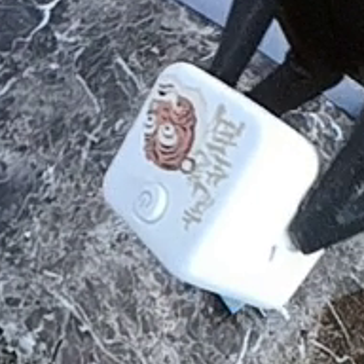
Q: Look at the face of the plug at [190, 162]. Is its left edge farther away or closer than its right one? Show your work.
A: Normal (right, down, forward): (-0.62, -0.27, -0.74)
Result: Farther away
